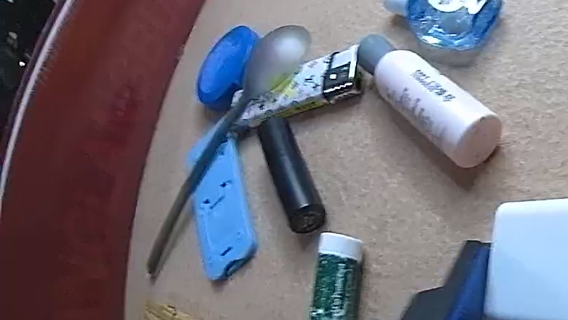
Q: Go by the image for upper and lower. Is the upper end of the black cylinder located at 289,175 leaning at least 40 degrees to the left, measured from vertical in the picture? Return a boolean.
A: false
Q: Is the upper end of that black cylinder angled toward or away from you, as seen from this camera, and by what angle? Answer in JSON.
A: {"direction": "away", "degrees": 38}
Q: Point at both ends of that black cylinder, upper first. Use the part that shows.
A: 270,117 and 311,232
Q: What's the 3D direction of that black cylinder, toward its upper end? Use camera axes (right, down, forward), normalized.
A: (-0.27, -0.72, 0.64)
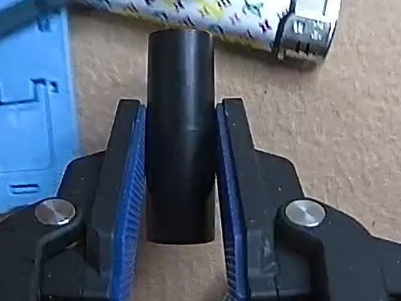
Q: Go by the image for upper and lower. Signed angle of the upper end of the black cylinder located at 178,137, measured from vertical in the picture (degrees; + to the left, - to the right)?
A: 1
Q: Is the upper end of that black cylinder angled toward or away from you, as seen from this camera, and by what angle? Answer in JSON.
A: {"direction": "toward", "degrees": 1}
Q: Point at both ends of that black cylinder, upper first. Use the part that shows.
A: 177,29 and 180,244
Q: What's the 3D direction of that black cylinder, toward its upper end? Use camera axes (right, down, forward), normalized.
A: (-0.02, -1.00, -0.05)
